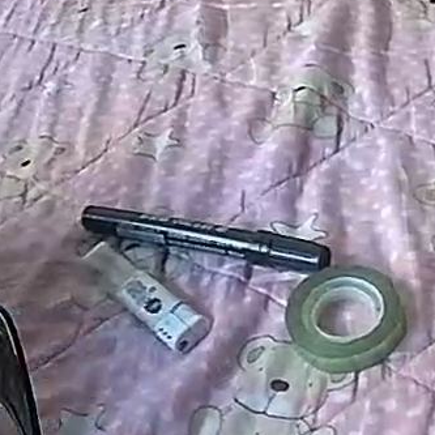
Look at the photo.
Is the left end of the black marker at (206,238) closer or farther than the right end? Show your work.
Ends: left (80,220); right (331,259)
Axis, right to left (right, down, forward): (-0.85, -0.11, 0.51)
Result: Farther
